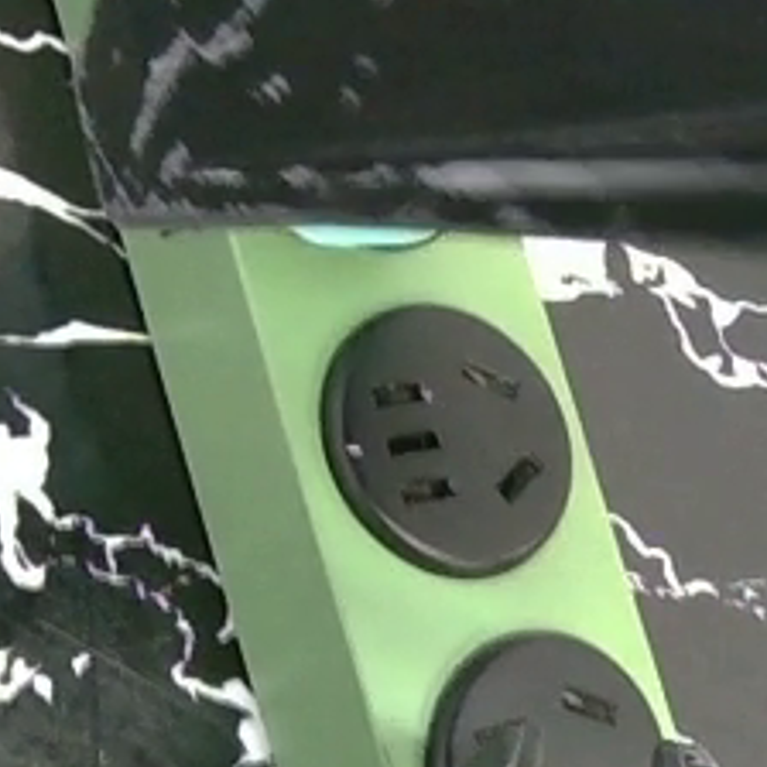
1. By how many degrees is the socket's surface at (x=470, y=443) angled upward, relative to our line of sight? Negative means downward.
23
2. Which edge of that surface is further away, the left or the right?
the right edge
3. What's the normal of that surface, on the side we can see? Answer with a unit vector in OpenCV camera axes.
[0.46, -0.38, -0.80]
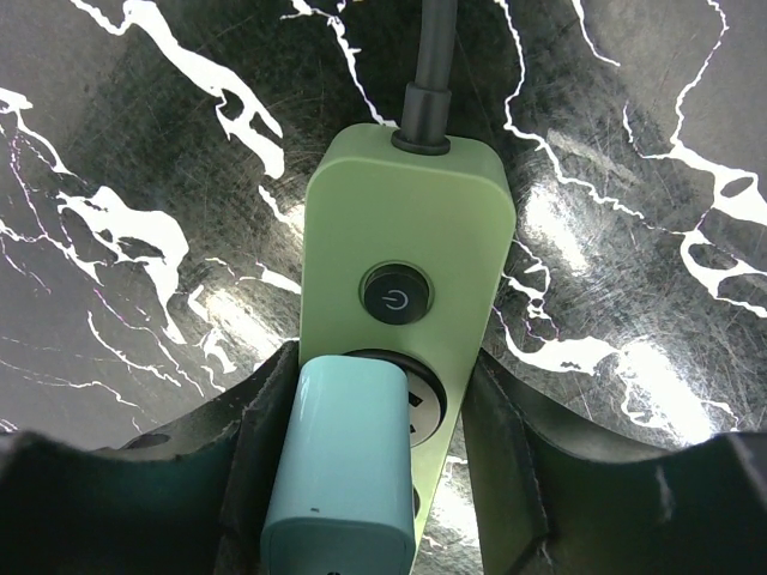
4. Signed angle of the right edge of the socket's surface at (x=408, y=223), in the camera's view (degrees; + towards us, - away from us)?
3
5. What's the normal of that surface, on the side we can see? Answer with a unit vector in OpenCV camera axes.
[-0.09, 0.51, -0.86]
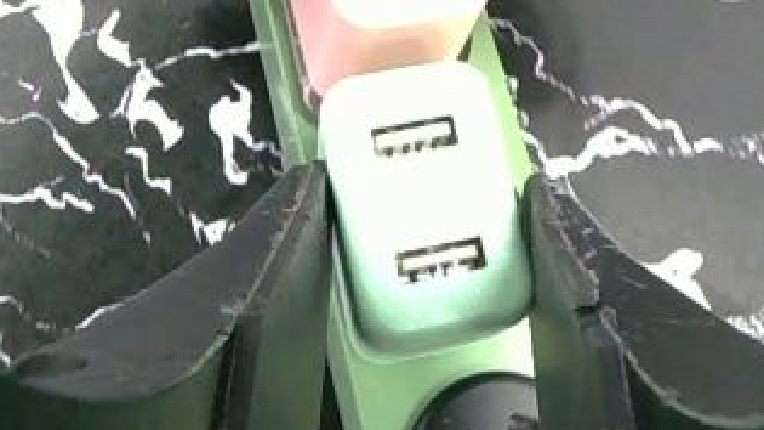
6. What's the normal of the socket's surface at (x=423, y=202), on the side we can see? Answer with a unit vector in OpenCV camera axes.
[0.04, -0.18, -0.98]
